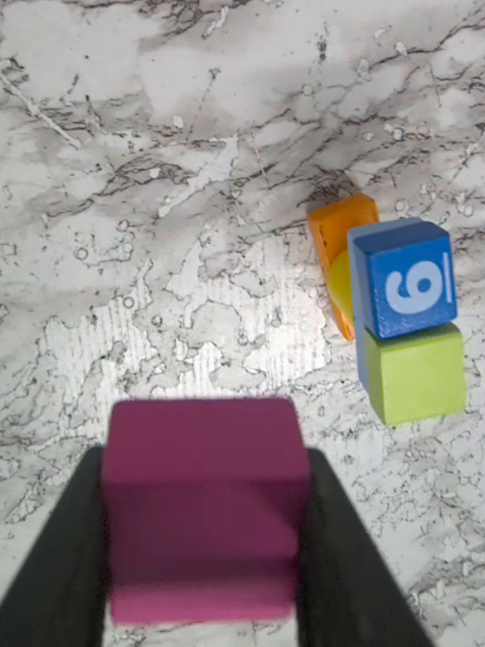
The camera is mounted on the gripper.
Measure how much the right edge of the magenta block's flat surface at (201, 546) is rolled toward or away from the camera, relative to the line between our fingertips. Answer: 1 degree toward the camera
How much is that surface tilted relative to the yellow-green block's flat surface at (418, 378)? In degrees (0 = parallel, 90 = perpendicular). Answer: 8 degrees
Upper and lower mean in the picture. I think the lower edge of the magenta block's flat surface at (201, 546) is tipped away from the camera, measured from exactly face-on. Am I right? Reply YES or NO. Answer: YES
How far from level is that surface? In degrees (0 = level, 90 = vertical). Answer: 7 degrees
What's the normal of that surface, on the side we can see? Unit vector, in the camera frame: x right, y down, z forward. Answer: [0.06, 0.51, -0.86]
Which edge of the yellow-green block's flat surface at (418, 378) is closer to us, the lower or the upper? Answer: the upper edge
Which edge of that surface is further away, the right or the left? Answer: the right edge
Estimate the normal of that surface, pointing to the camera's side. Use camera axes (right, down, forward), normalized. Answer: [0.18, 0.44, -0.88]
